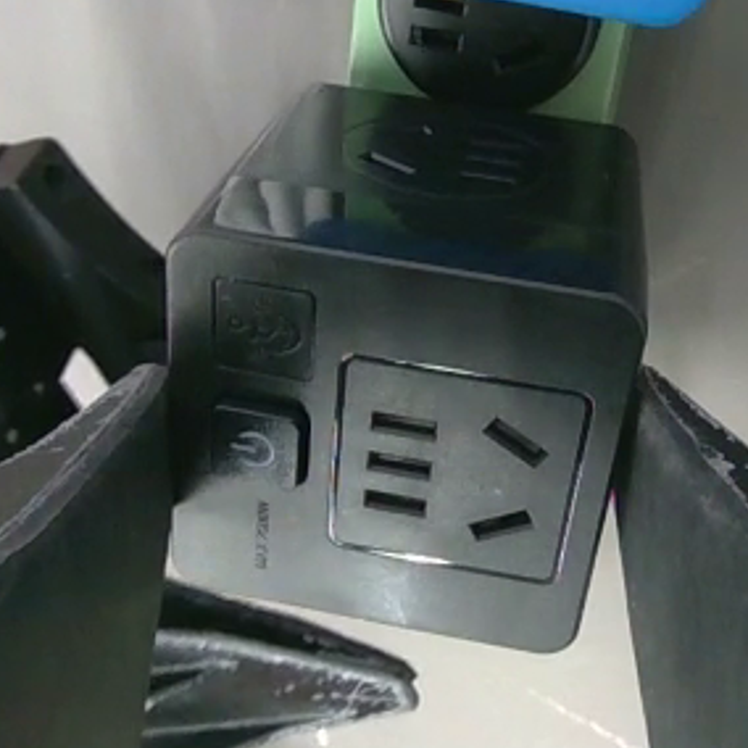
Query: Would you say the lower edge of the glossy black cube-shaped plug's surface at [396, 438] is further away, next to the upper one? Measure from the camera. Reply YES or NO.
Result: YES
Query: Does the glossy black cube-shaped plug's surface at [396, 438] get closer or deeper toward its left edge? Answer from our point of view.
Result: deeper
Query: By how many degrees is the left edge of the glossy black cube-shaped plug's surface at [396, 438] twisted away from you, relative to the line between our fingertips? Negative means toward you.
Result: 11
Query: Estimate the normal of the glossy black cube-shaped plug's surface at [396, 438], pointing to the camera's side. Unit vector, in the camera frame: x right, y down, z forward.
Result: x=-0.23, y=0.51, z=-0.83
